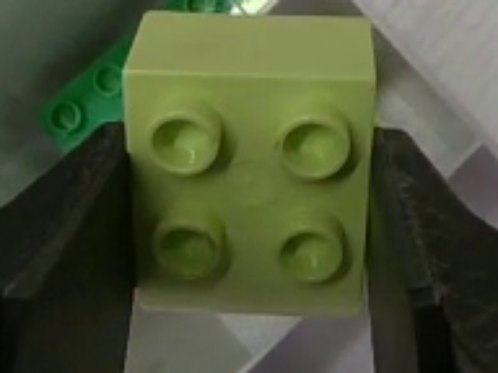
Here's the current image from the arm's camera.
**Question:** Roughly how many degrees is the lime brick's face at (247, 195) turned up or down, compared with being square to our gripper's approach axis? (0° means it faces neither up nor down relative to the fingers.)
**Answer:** Up by 30°

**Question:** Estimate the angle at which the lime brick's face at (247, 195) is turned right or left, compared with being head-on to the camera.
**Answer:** Left by 4°

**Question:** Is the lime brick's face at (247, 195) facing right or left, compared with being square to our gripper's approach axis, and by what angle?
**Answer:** Left by 1°

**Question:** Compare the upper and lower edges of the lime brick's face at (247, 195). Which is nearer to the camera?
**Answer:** Upper

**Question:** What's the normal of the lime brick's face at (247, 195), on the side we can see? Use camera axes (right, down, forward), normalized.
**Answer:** (-0.06, 0.49, -0.87)

